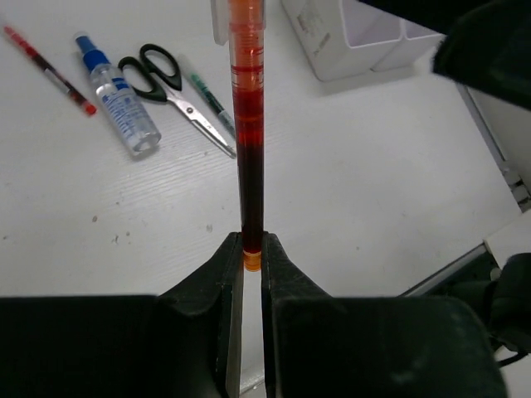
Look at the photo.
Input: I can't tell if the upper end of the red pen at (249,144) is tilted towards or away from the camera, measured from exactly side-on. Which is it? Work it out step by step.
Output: Ends: upper (246,0); lower (252,270)
Axis, lower to upper (right, down, forward): [0.01, -0.79, -0.61]
Result: Towards the camera.
